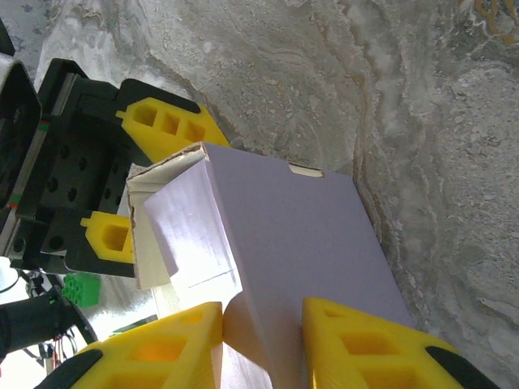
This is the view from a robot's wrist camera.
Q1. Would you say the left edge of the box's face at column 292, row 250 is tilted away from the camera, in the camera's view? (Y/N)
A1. N

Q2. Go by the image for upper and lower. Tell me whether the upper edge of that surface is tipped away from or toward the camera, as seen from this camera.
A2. away from the camera

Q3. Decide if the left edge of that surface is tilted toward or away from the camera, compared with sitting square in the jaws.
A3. toward the camera

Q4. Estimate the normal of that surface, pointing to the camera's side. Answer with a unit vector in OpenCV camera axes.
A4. [0.76, -0.39, -0.51]

